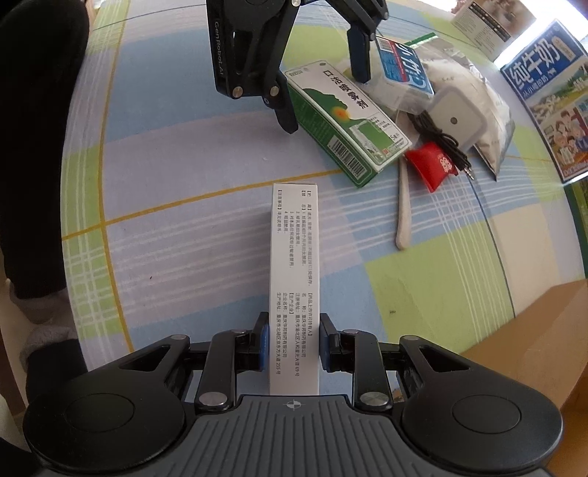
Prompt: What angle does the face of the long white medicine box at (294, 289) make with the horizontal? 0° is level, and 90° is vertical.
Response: 7 degrees

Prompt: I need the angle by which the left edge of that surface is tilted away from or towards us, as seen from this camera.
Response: towards by 5 degrees

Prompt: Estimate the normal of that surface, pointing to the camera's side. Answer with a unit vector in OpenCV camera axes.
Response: x=0.09, y=-0.23, z=-0.97

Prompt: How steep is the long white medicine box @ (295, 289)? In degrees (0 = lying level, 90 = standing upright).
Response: 1 degree

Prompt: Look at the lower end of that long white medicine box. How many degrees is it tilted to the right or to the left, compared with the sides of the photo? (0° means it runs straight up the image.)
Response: 0 degrees

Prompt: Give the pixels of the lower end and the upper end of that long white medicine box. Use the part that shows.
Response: (295, 395) and (295, 183)

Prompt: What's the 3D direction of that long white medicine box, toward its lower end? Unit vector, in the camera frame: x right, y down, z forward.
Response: x=0.00, y=0.97, z=-0.23

